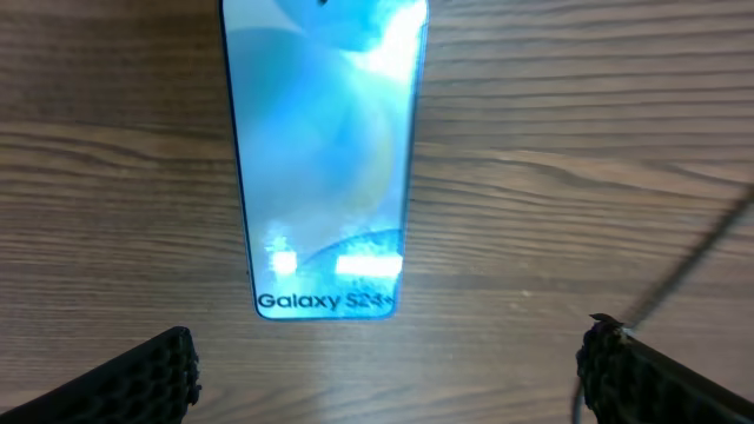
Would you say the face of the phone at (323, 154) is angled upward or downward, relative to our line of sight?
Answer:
down
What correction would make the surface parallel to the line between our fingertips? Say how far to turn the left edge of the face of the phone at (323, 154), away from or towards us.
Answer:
turn it 5° away from us
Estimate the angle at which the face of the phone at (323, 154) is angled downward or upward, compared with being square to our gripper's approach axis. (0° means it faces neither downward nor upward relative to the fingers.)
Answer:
1° down
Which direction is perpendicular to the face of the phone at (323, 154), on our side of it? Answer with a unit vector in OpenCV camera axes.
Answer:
(0.08, 0.45, -0.89)
